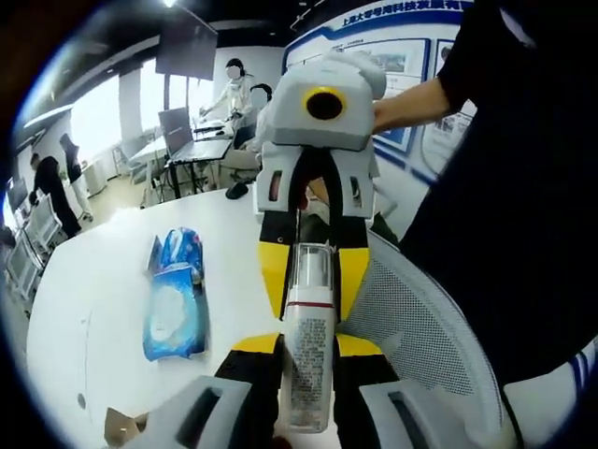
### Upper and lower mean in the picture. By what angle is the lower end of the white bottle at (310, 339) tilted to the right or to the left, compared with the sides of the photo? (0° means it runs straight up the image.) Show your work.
Ends: lower (306, 432); upper (313, 243)
Result: Left by 2 deg

